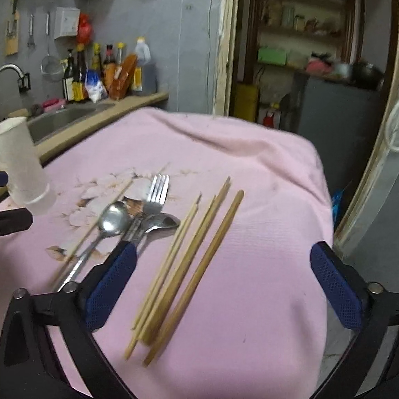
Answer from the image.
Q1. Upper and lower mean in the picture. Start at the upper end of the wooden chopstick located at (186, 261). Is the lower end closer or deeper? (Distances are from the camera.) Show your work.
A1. Ends: lower (143, 342); upper (229, 177)
Axis, upper to lower (right, down, forward): [-0.37, 0.60, -0.71]
Result: Closer.

